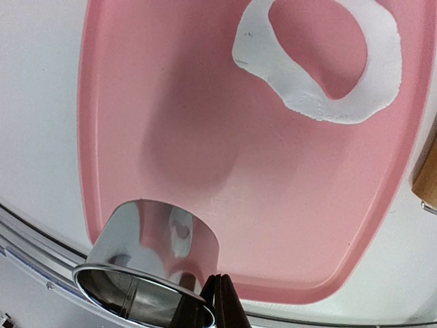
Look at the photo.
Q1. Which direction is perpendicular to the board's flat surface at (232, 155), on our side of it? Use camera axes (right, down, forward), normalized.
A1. (-0.10, 0.35, -0.93)

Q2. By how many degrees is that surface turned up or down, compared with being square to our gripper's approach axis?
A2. 5° up

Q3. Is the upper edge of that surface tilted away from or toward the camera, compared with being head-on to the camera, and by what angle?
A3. 19° toward the camera

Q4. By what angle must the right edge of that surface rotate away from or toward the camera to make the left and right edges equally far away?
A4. turn it 3° away from the camera

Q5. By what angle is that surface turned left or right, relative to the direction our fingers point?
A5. 7° left

